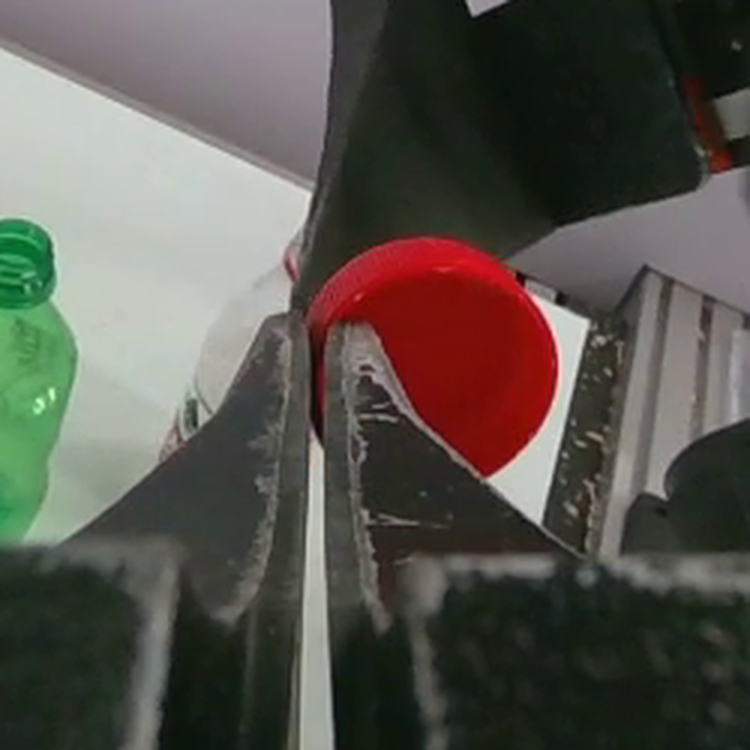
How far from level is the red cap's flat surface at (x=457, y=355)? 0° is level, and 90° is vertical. 72°
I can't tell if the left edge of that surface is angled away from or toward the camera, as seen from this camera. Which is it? toward the camera
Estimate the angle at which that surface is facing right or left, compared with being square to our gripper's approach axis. 6° right
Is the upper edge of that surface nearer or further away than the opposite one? nearer
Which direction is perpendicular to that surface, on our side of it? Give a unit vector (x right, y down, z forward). (0.13, 0.47, -0.87)
